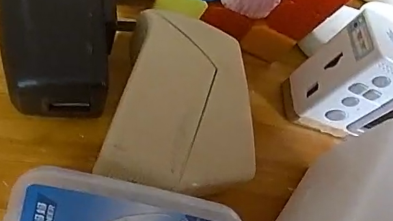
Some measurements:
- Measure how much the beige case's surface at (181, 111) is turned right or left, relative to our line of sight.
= right by 22°
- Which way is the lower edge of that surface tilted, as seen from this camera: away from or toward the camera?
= toward the camera
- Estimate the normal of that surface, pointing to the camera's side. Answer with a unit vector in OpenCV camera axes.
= (0.38, -0.39, -0.84)
